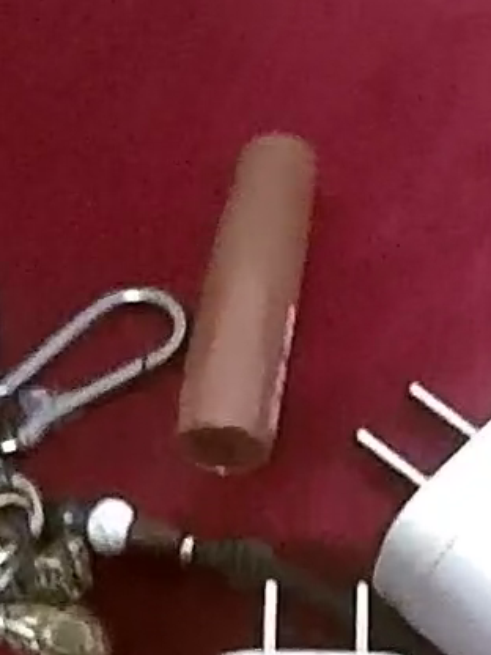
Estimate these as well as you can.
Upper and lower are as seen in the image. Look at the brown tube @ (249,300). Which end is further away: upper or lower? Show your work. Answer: Ends: upper (284,132); lower (219,471)
Axis, lower to upper (right, down, forward): (0.13, -0.78, 0.61)
Result: Upper
